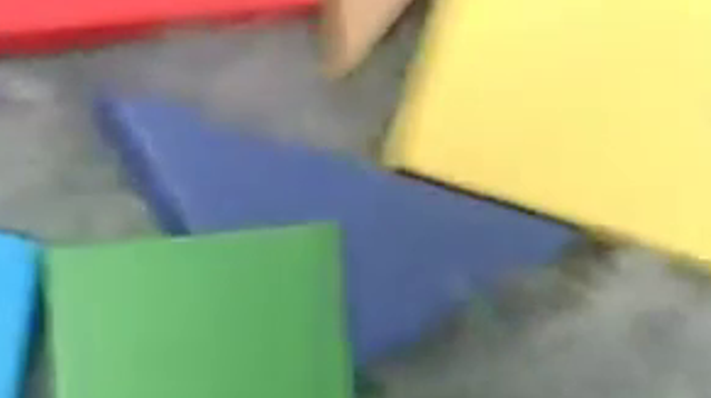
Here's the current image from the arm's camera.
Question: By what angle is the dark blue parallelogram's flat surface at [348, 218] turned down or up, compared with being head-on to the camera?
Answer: up by 11°

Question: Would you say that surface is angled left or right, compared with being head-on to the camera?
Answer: right

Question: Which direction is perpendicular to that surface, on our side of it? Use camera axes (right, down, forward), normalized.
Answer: [0.43, -0.19, -0.88]

